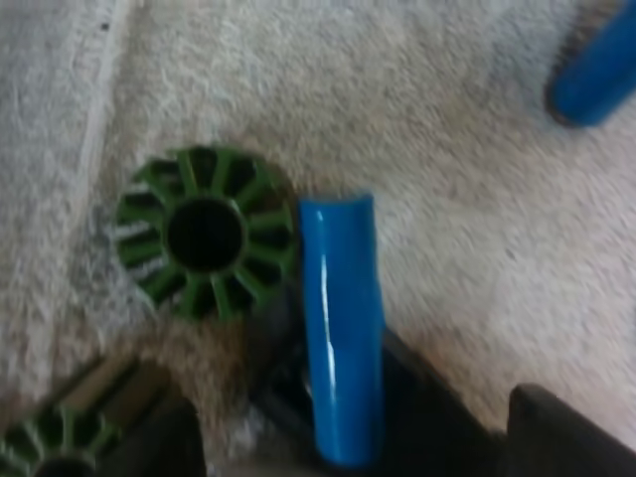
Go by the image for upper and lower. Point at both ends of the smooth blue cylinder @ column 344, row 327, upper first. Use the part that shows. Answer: column 338, row 196 and column 350, row 467
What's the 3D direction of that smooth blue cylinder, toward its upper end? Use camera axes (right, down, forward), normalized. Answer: [-0.05, -0.96, -0.26]
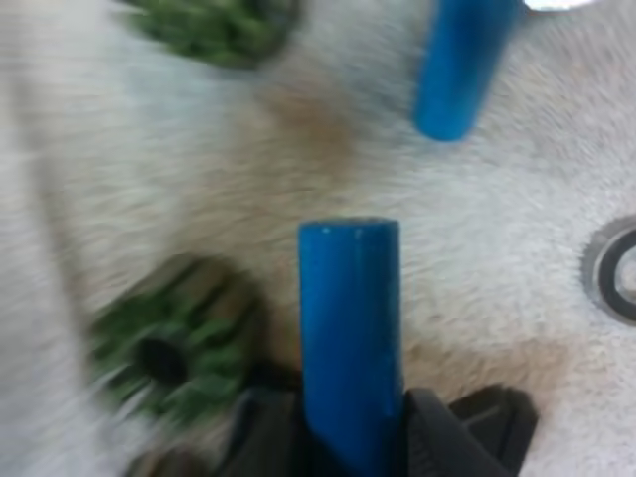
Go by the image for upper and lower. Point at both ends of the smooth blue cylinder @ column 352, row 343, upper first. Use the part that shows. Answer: column 346, row 219 and column 359, row 476
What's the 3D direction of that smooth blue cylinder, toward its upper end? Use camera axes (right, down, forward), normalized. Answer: [-0.05, -0.99, -0.10]
